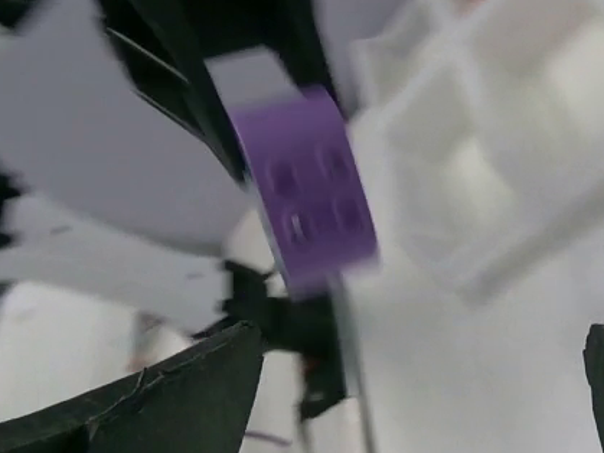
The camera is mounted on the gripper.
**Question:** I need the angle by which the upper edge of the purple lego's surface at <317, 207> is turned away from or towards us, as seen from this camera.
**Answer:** Towards by 6°.

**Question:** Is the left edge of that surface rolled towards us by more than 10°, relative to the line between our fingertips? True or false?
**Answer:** True.

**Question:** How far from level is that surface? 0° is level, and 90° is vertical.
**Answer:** 71°.

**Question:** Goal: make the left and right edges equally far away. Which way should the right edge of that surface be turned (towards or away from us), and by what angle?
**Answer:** Turn it towards us by 7°.

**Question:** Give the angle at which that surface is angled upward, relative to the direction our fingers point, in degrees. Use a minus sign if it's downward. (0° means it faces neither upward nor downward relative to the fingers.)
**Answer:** 38

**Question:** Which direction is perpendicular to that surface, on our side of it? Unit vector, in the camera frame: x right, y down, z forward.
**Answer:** (0.10, 0.14, -0.99)

